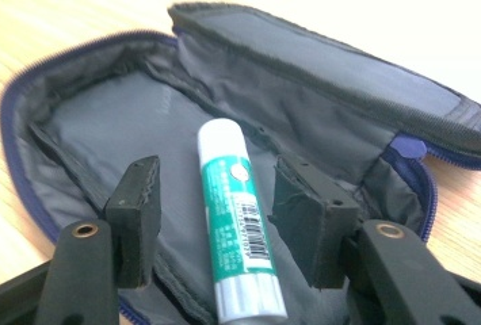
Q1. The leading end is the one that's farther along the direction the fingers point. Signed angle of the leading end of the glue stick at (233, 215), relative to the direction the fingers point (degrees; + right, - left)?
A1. -4

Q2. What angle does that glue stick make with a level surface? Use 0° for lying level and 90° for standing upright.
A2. 3°

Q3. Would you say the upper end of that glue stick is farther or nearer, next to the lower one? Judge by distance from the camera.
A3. Farther

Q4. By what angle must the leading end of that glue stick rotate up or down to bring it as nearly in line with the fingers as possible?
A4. Turn it down by 32°

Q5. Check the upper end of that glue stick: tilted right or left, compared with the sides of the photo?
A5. Left

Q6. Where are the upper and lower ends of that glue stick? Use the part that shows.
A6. (217, 119) and (252, 322)

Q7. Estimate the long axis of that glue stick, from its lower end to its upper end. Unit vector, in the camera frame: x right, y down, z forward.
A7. (-0.16, -0.76, 0.63)

